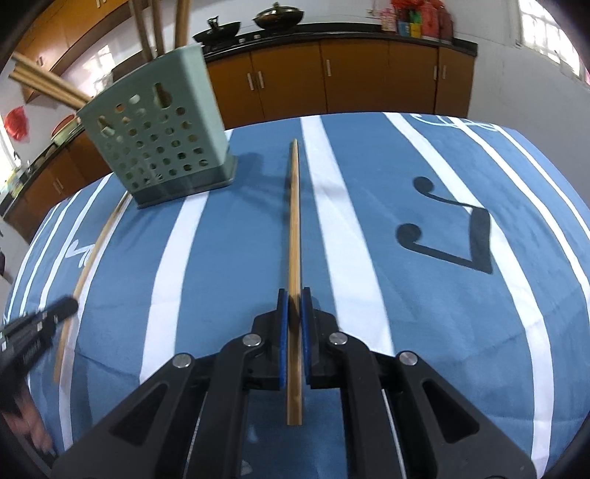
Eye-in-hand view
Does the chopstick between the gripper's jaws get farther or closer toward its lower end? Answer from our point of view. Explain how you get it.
Ends: lower [295, 425]; upper [294, 139]
Axis, upper to lower (right, down, forward): (0.00, 0.77, -0.64)
Result: Closer
